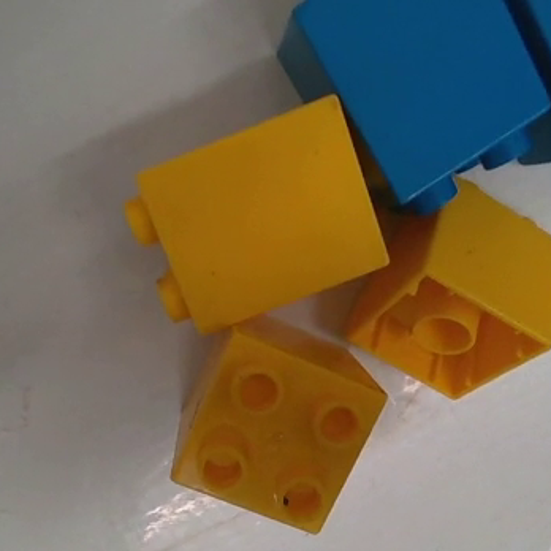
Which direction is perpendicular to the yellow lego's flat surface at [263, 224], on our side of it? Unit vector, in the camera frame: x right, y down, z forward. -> [0.07, 0.10, -0.99]
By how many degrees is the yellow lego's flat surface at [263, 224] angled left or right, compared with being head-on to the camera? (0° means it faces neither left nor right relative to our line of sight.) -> Right by 3 degrees.
